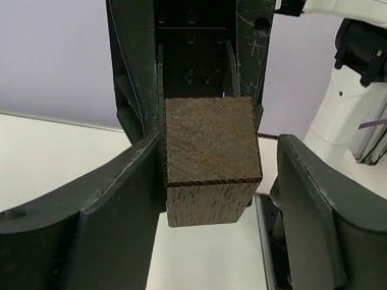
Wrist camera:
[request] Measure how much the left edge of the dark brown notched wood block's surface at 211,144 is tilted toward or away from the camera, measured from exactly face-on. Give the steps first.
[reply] Normal (right, down, forward): x=0.03, y=-0.45, z=-0.89
Result: 5 deg toward
